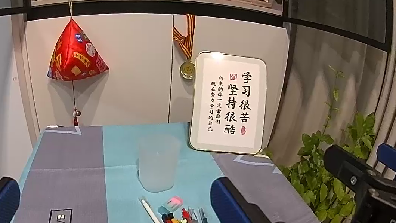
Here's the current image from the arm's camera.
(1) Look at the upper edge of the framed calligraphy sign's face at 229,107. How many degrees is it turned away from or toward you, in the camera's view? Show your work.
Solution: Normal (right, down, forward): (0.09, -0.02, -1.00)
Result: 2° away from me
